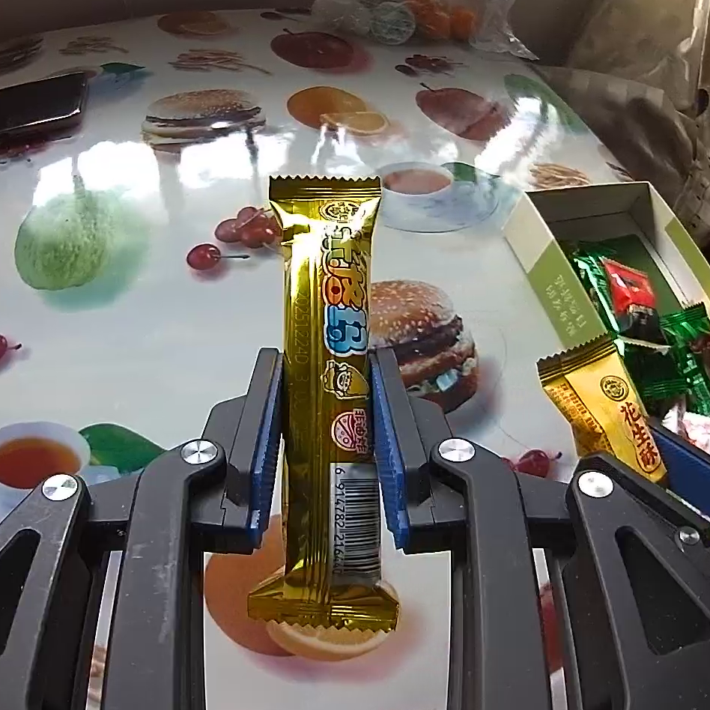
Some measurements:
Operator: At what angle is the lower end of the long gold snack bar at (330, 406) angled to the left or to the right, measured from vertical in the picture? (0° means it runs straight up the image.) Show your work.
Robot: Ends: lower (328, 632); upper (329, 177)
Result: 0°.
